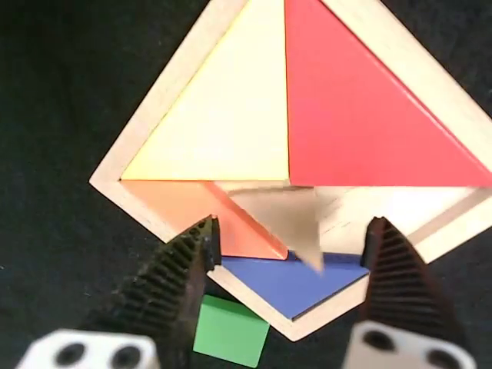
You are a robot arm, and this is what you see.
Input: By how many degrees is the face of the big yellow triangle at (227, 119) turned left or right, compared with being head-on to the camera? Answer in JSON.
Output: {"direction": "left", "degrees": 11}
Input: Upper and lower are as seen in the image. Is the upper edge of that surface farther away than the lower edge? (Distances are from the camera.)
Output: No
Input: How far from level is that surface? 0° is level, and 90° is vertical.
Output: 3°
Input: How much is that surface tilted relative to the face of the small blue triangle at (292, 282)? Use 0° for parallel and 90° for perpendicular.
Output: 3°
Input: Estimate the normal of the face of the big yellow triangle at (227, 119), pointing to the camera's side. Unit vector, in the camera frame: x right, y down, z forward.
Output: (-0.13, 0.45, -0.89)
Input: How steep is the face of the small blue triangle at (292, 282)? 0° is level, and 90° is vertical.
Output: 2°
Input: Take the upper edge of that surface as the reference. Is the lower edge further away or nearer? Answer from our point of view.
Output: Further away
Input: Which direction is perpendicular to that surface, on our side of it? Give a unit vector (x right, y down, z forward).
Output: (-0.13, 0.49, -0.86)
